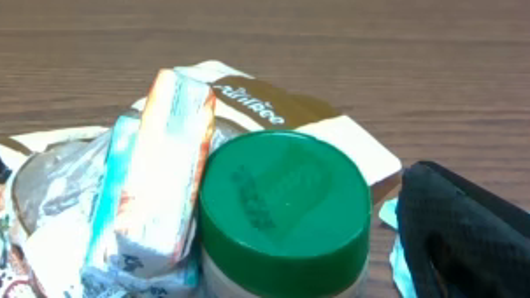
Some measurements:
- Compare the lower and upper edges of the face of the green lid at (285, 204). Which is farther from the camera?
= the upper edge
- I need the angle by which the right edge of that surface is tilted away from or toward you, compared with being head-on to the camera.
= away from me by 4°
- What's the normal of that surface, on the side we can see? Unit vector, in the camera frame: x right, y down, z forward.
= x=0.03, y=-0.74, z=-0.67
